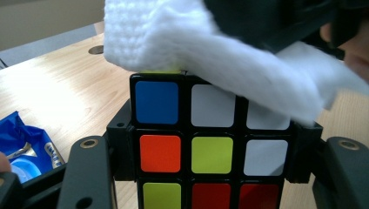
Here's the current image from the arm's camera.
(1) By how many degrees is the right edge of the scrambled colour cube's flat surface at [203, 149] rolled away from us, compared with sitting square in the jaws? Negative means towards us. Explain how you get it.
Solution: Normal (right, down, forward): (-0.04, 0.15, -0.99)
Line between the fingertips: (1.00, 0.00, 0.00)
Result: -2
